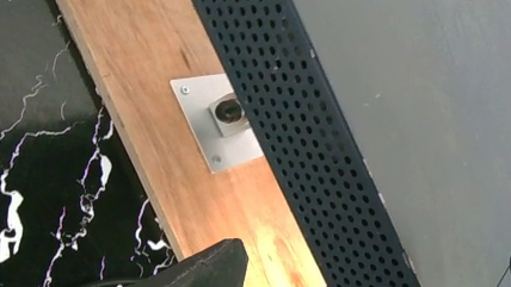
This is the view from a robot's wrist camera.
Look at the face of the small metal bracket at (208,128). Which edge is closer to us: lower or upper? Lower.
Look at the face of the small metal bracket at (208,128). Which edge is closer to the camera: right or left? Left.
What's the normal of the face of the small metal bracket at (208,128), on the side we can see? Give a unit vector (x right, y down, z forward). x=0.63, y=-0.34, z=-0.70
